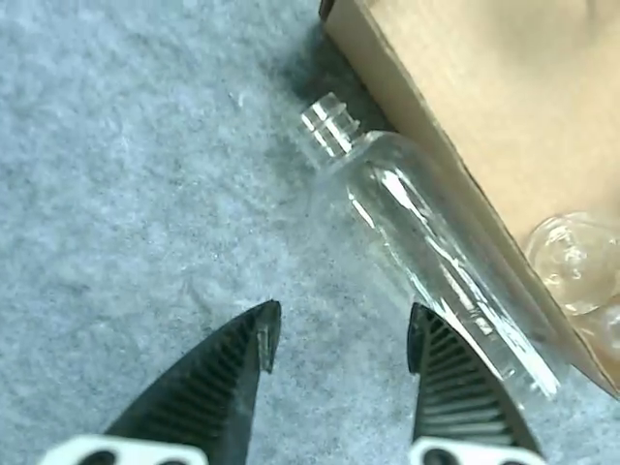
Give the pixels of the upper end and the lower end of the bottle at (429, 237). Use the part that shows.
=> (314, 103) and (562, 390)
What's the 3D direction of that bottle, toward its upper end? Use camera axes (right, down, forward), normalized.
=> x=-0.67, y=-0.72, z=-0.16
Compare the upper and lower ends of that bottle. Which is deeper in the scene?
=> Lower
